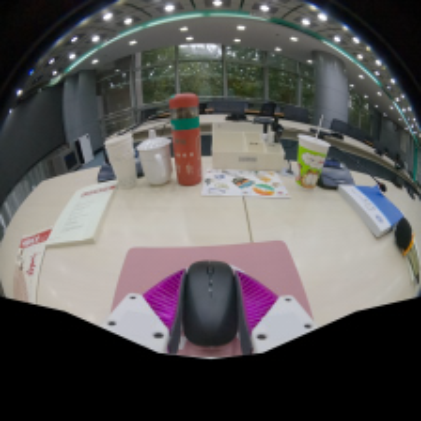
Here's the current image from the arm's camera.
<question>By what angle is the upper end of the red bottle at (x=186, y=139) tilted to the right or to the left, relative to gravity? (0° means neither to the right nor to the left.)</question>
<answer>1° right</answer>
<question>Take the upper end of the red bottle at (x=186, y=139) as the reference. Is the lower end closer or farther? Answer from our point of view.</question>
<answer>farther</answer>
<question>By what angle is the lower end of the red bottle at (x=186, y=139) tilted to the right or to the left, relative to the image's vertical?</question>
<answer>4° right</answer>
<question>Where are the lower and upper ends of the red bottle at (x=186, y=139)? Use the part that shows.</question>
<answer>(x=189, y=185) and (x=183, y=94)</answer>
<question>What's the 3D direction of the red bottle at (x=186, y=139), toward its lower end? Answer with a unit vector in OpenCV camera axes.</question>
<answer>[0.02, 0.82, 0.57]</answer>
